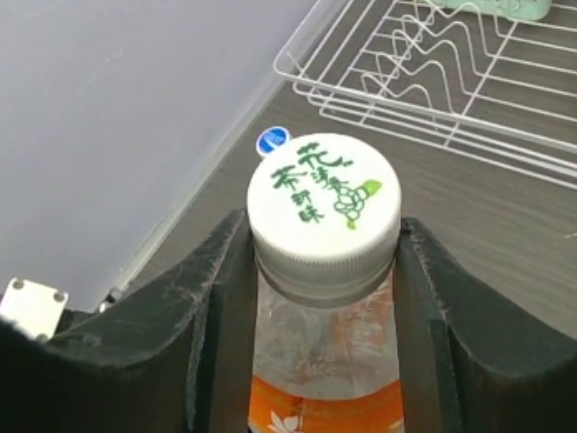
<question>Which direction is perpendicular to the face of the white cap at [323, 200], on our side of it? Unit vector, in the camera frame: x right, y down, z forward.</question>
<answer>[-0.09, -0.43, -0.90]</answer>
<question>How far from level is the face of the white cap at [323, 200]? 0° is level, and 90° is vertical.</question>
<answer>20°</answer>
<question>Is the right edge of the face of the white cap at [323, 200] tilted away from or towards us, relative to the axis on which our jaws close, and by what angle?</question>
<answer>towards by 1°</answer>
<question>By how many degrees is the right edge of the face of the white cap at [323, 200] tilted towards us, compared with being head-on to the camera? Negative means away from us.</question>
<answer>3</answer>
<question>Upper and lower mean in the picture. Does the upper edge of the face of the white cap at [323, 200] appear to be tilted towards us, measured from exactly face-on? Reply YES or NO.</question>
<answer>NO</answer>
